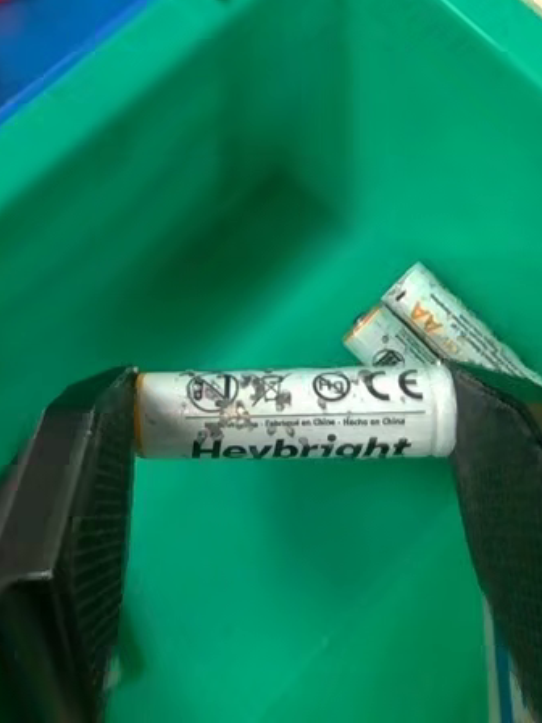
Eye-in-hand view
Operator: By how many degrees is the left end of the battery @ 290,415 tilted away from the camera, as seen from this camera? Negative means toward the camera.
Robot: -5
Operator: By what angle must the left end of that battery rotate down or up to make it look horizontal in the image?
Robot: Turn it up by 1°.
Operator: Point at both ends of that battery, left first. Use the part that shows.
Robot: 135,417 and 456,413
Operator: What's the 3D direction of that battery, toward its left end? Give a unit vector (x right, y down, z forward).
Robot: [-1.00, 0.02, -0.06]
